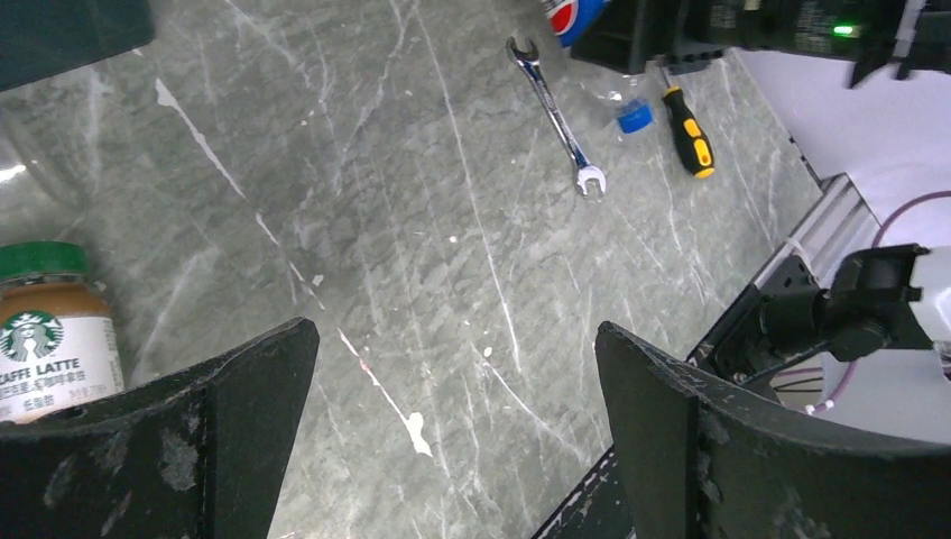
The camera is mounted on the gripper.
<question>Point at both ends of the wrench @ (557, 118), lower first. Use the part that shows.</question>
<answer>(598, 197) and (513, 34)</answer>
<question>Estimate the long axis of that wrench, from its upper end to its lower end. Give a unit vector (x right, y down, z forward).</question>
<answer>x=0.46, y=0.89, z=-0.02</answer>
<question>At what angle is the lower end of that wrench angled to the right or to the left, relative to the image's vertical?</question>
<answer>right by 28°</answer>
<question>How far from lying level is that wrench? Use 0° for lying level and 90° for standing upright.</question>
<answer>1°</answer>
